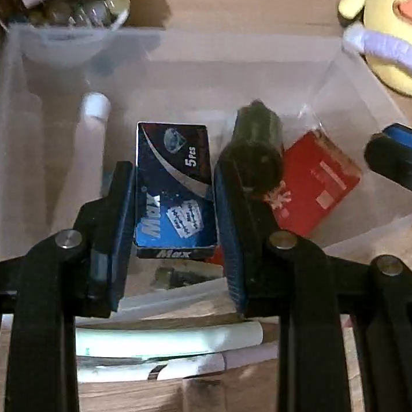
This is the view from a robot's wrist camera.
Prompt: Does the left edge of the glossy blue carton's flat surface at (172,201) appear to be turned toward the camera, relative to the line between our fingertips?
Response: Yep.

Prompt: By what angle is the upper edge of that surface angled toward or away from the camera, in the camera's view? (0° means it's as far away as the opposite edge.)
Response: Away by 22 degrees.

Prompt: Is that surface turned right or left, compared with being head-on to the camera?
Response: Right.

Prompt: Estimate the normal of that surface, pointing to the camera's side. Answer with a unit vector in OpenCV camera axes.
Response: (0.23, -0.36, -0.90)

